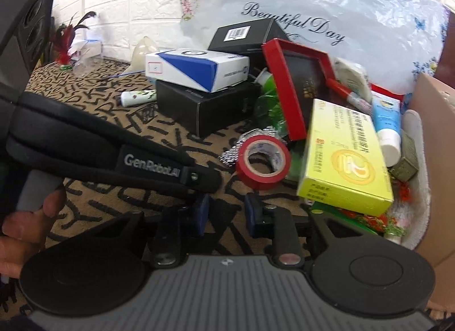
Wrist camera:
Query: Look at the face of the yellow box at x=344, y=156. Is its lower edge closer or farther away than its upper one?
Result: closer
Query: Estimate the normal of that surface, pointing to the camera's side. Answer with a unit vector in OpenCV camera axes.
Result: x=0.01, y=-0.72, z=-0.70
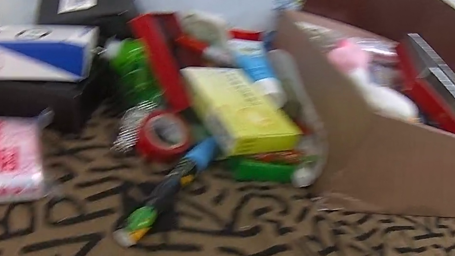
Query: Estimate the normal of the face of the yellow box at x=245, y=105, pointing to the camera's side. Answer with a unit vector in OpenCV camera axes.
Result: x=0.26, y=-0.81, z=-0.53
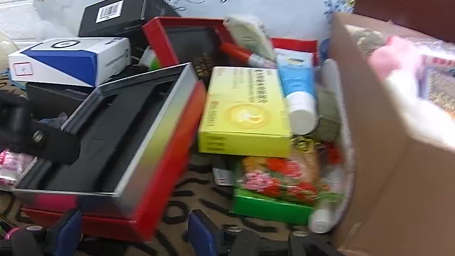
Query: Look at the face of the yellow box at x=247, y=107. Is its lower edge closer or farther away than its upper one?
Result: closer
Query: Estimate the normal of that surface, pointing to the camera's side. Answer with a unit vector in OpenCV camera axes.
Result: x=0.06, y=-0.83, z=-0.56
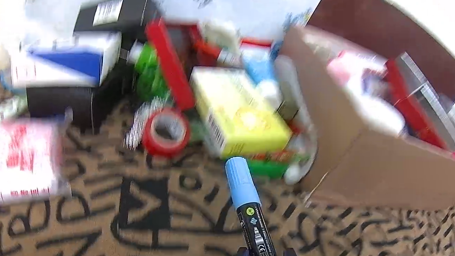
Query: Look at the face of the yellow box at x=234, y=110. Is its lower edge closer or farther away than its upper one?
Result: closer
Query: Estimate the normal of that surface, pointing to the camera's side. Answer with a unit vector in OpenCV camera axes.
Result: x=0.24, y=-0.76, z=-0.60
